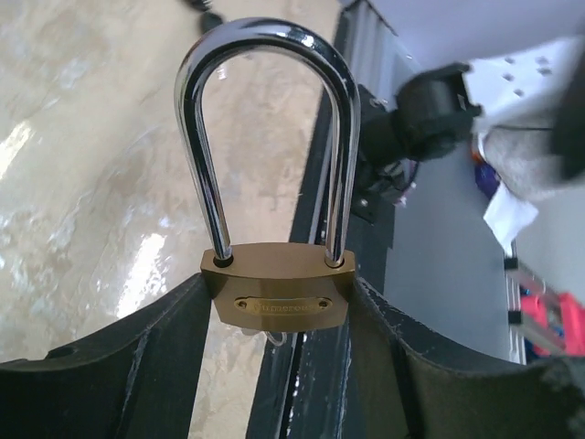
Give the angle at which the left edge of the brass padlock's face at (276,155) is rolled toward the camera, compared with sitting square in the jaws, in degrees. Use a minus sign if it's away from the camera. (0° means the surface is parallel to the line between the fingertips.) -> 41
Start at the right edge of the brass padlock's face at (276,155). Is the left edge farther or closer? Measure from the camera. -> closer
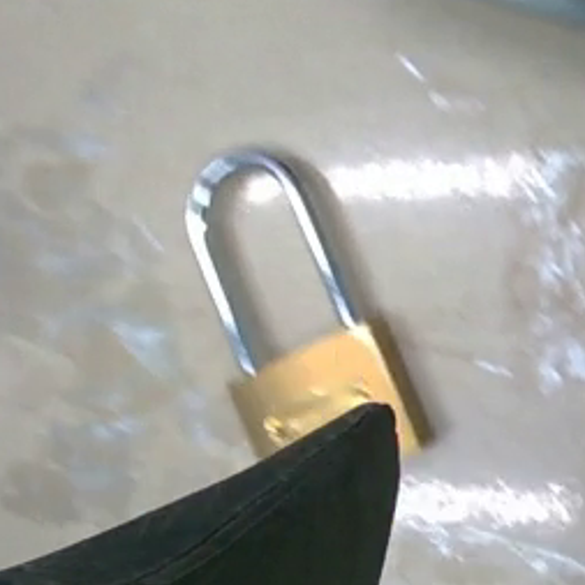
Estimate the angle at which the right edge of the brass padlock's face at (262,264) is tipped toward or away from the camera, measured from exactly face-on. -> 34° toward the camera
